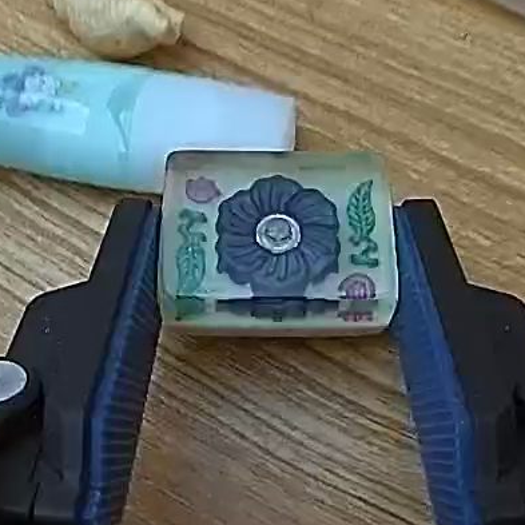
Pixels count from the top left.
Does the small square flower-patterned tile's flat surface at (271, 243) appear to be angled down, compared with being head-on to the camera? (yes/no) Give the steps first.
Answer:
Normal (right, down, forward): x=-0.15, y=-0.33, z=-0.93
Result: no
